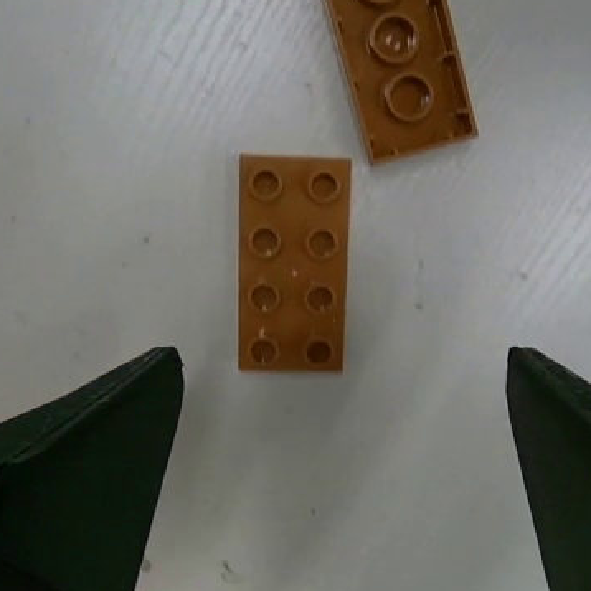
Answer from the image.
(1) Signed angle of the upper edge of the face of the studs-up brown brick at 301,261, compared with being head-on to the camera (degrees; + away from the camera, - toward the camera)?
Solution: -10
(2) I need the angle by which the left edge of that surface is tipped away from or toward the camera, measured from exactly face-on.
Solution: away by 3 deg
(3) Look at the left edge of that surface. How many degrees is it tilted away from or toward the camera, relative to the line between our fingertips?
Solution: toward by 2 deg
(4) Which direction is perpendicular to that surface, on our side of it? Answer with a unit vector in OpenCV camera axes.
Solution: (-0.06, 0.23, -0.97)
